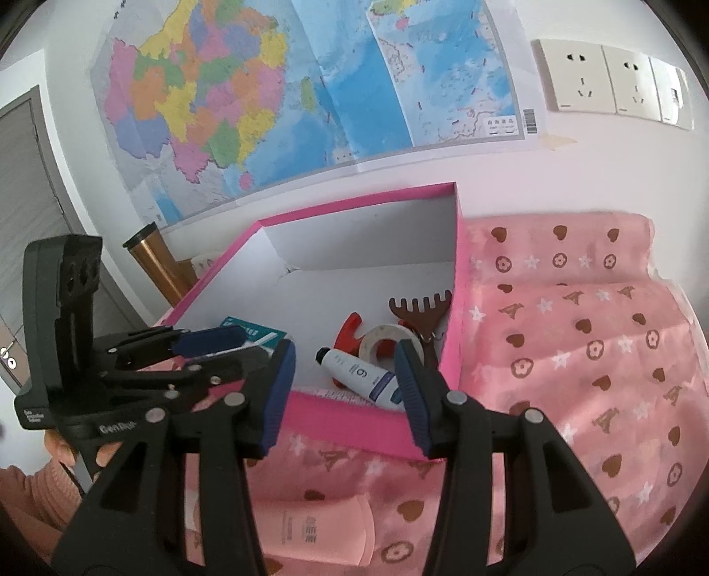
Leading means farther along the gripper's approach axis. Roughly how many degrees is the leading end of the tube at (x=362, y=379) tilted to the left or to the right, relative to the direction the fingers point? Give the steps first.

Ends: left (x=319, y=350); right (x=407, y=406)
Axis, right to left (right, down, forward): (-0.69, -0.24, 0.68)
Fingers: (-0.04, -0.29, 0.96)
Result: 41° to the left.

